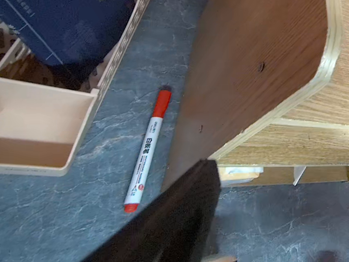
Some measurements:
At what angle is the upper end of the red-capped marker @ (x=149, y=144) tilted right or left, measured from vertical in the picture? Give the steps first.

Ends: upper (x=167, y=85); lower (x=128, y=213)
Result: right by 17 degrees

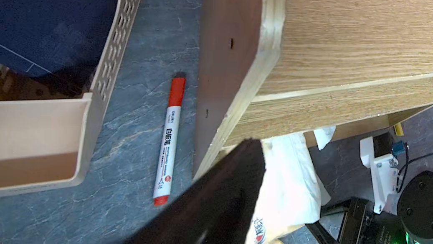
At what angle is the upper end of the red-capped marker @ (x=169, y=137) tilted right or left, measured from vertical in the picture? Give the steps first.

Ends: upper (x=178, y=77); lower (x=159, y=205)
Result: right by 8 degrees

